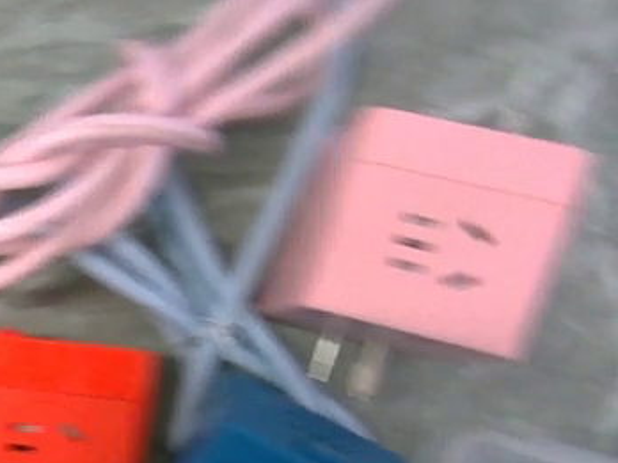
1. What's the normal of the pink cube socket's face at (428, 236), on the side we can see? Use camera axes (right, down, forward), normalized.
[0.31, -0.14, -0.94]
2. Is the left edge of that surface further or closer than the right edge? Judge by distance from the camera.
Closer
